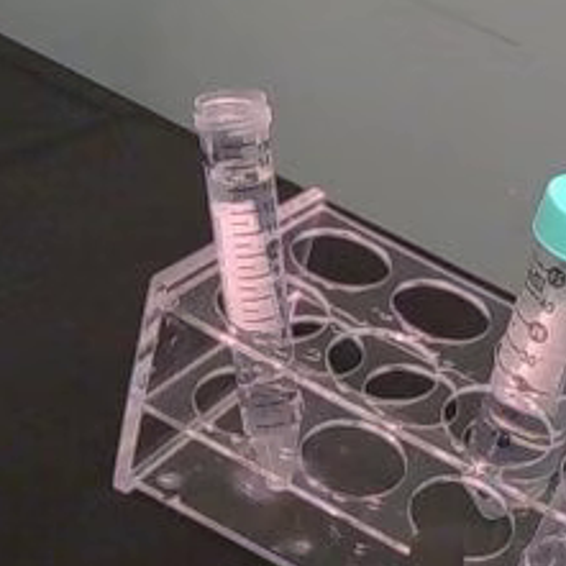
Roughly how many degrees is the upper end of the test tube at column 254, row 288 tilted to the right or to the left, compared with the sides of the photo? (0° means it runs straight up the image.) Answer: 8 deg to the left
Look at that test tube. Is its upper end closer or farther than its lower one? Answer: closer
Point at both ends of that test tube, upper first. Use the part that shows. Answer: column 228, row 89 and column 281, row 488
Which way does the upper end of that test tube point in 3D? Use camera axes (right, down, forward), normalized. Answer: x=-0.12, y=-0.93, z=-0.35
